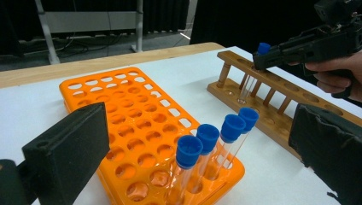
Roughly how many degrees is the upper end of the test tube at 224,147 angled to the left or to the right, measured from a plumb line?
left by 2°
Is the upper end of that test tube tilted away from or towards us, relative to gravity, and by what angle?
towards by 1°
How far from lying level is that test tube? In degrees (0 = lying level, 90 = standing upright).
88°
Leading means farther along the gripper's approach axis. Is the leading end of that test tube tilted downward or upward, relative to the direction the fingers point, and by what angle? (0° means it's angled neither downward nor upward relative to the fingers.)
down by 70°
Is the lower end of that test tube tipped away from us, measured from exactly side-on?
yes
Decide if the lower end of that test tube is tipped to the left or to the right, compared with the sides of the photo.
left
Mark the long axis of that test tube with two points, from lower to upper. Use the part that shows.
210,180 and 237,115
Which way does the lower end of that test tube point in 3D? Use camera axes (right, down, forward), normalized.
x=-0.11, y=0.79, z=0.61
